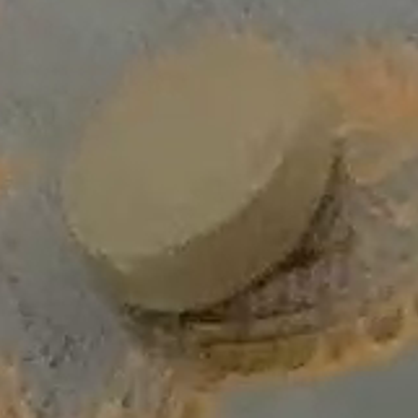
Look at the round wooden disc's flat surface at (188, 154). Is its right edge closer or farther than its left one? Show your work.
Normal (right, down, forward): x=-0.40, y=-0.63, z=-0.67
Result: closer

